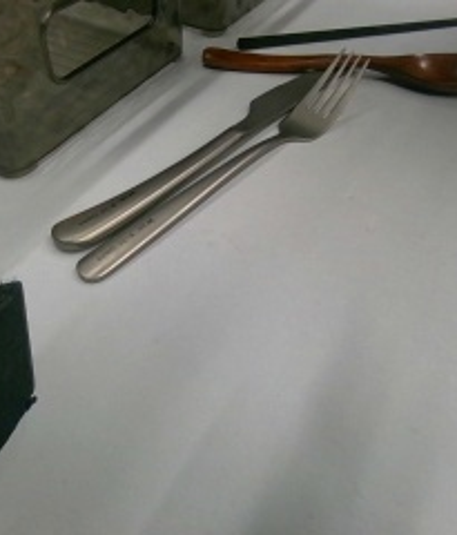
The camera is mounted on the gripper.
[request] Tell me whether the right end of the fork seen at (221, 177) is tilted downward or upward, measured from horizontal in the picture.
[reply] upward
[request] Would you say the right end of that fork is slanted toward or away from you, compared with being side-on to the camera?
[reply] away from me
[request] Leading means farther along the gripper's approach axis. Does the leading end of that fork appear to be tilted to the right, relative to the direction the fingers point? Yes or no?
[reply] yes
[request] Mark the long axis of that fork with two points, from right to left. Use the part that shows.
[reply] (374, 72) and (79, 275)
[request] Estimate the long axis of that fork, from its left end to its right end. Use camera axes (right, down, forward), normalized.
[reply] [0.66, -0.55, 0.52]
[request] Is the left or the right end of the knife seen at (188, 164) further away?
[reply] the right end
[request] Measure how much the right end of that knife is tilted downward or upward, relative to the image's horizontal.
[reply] upward by 34°
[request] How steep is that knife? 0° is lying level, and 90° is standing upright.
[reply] 0°
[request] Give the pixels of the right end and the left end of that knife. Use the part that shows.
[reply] (320, 75) and (62, 252)
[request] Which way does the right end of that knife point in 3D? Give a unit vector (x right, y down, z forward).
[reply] [0.62, -0.57, 0.54]
